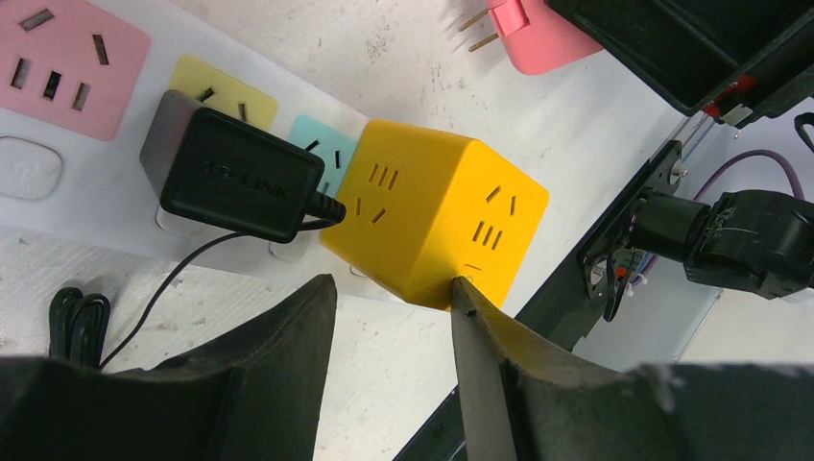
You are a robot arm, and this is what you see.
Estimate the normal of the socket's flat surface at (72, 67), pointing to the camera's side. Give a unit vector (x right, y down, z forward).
x=0.62, y=0.30, z=-0.73
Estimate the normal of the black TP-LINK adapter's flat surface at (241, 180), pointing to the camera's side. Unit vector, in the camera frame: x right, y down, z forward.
x=0.57, y=0.31, z=-0.76
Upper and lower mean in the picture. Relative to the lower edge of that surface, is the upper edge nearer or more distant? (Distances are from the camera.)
Nearer
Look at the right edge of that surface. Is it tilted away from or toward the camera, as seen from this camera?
Away from the camera
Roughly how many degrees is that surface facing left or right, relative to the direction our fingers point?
Right by 39 degrees
